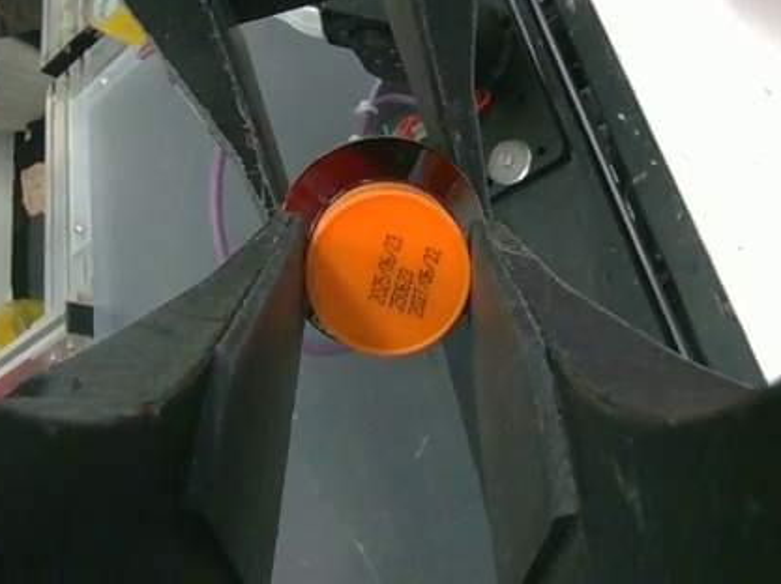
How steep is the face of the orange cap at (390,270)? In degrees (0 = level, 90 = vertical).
46 deg
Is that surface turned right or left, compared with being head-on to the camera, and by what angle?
1 deg left
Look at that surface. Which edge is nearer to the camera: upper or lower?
The upper edge
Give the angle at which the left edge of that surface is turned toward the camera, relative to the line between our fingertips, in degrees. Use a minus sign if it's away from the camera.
0
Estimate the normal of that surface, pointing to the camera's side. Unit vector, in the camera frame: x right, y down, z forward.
[-0.02, 0.22, -0.98]
